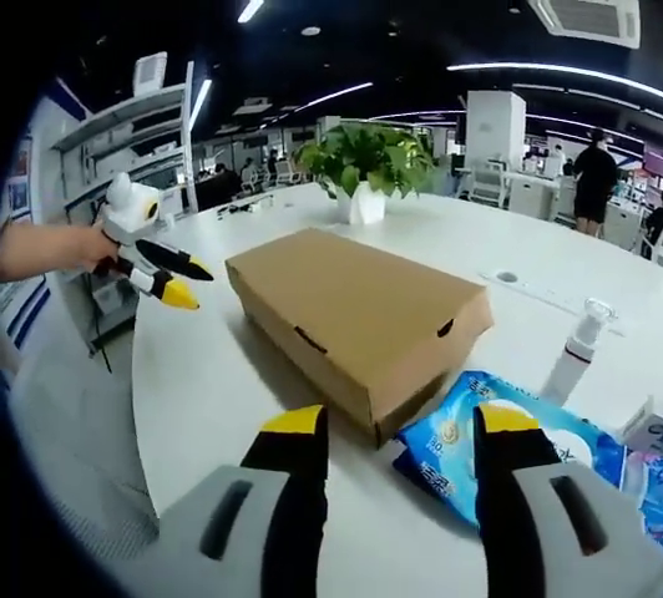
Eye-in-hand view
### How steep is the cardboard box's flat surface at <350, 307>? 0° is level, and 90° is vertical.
2 deg

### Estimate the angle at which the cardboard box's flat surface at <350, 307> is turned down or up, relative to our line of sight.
54 deg up

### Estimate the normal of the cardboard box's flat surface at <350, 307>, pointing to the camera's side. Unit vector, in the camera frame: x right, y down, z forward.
[-0.15, -0.82, -0.55]

